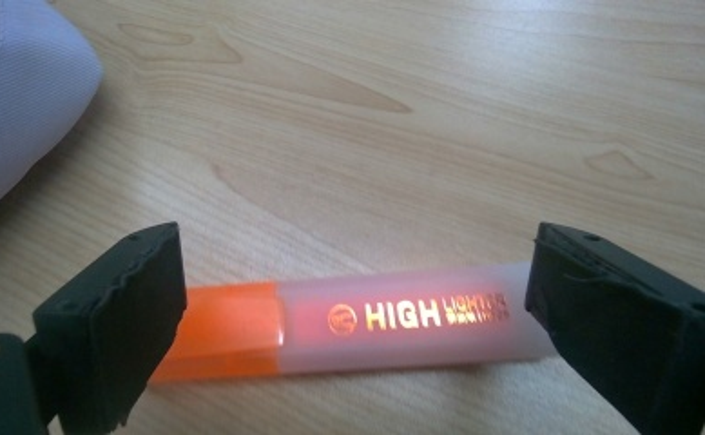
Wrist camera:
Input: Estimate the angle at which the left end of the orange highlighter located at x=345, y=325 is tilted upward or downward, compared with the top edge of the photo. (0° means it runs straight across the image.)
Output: 4 degrees down
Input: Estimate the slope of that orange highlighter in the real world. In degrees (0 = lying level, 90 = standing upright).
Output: 2 degrees
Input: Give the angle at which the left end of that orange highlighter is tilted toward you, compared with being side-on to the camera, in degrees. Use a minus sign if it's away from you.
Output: 1
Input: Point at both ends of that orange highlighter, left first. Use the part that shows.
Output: x=152, y=337 and x=546, y=311
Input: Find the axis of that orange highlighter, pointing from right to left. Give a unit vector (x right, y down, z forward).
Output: x=-1.00, y=0.07, z=-0.06
